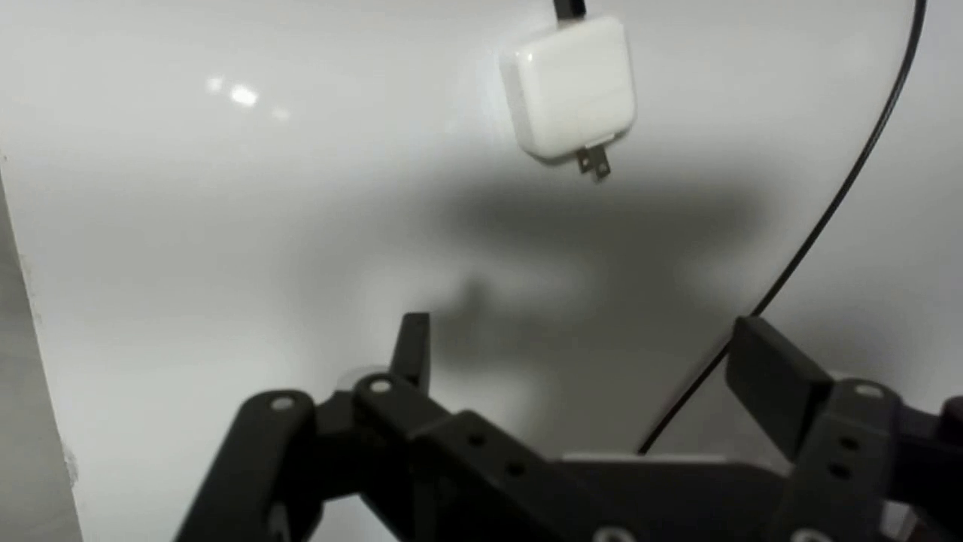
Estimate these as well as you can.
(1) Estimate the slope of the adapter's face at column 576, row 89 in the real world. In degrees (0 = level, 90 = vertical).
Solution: 1 degree
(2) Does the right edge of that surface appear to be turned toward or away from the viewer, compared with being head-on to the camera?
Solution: away
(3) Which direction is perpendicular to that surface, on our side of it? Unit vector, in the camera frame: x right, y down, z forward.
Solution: [0.30, 0.37, -0.88]
